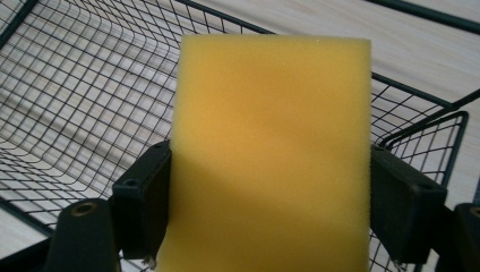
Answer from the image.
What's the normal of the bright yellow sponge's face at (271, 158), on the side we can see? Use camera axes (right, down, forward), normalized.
[-0.06, -0.05, -1.00]
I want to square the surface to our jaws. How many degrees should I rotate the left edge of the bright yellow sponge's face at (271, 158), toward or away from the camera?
turn it 4 deg toward the camera
